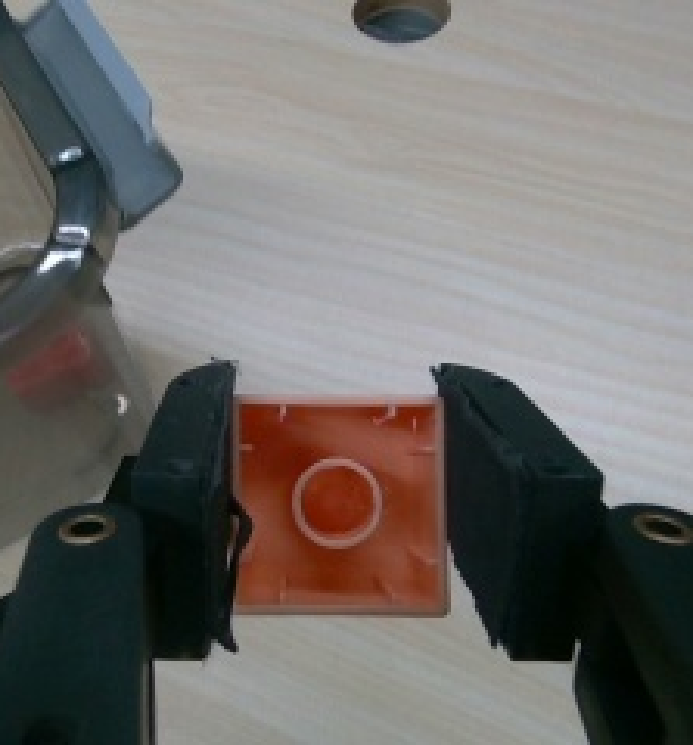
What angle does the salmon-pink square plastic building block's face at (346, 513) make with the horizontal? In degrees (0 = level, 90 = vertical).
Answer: 15 degrees
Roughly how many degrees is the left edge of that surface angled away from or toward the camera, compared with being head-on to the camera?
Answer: toward the camera by 1 degree
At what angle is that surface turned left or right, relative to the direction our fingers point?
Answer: left by 5 degrees
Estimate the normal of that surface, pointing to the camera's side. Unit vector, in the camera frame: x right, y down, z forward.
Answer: [0.02, -0.20, -0.98]
